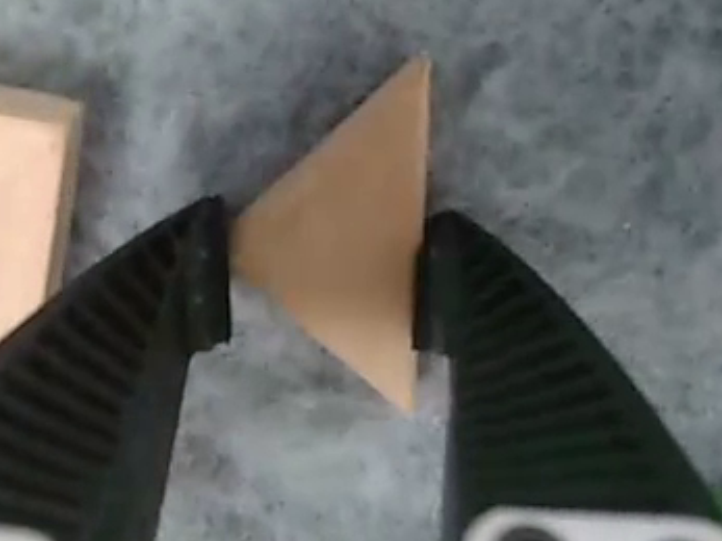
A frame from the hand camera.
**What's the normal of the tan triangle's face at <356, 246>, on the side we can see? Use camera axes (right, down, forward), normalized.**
(0.06, 0.42, -0.91)

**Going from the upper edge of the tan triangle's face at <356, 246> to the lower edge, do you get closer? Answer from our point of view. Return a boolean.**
false

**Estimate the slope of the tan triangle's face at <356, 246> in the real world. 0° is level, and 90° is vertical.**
4 degrees

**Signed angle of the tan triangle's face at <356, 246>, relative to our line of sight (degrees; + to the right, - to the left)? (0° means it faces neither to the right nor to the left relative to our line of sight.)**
3

